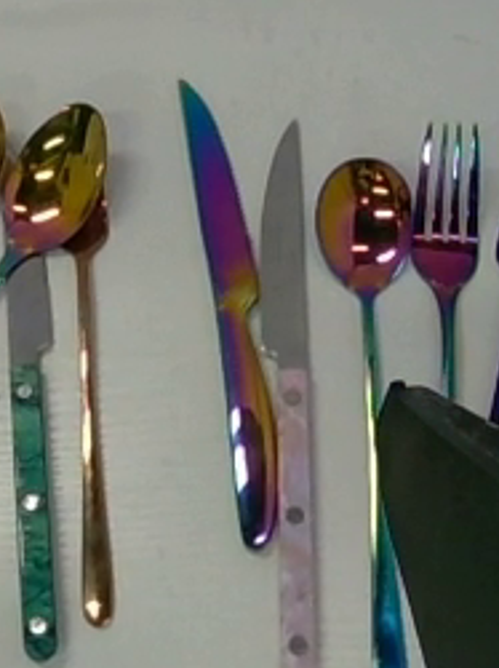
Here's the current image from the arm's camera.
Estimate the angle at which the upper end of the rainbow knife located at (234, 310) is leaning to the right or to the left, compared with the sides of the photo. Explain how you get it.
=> Ends: upper (201, 78); lower (267, 548)
Result: To the left by 8 degrees
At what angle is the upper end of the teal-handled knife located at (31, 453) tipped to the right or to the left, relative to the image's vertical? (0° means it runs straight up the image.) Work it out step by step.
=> Ends: upper (24, 258); lower (39, 661)
Result: To the left by 2 degrees
